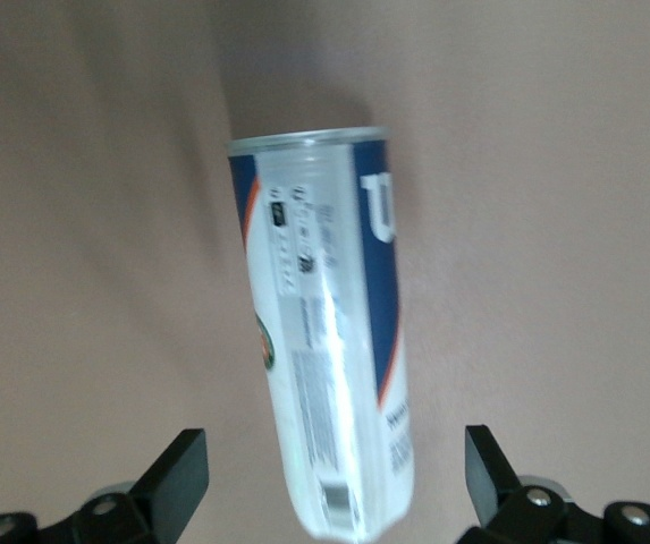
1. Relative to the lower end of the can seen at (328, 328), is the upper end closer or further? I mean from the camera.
Closer
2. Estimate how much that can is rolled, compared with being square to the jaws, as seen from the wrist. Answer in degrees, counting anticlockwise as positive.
6
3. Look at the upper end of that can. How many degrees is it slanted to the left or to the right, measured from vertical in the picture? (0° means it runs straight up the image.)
To the left by 8 deg
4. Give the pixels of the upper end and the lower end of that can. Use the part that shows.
(302, 132) and (357, 543)
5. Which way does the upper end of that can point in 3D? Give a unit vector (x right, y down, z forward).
x=-0.13, y=-0.97, z=-0.20
